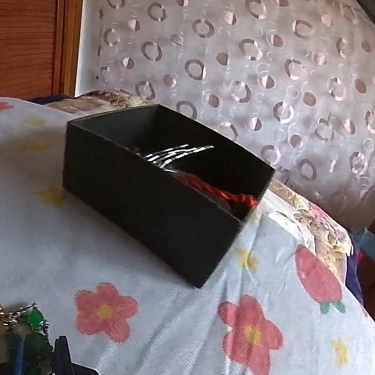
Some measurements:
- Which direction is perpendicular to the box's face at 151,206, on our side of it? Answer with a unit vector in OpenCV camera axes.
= x=-0.43, y=0.31, z=-0.85
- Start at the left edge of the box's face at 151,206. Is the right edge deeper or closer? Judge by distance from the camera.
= closer
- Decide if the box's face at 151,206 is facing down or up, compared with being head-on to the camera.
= down
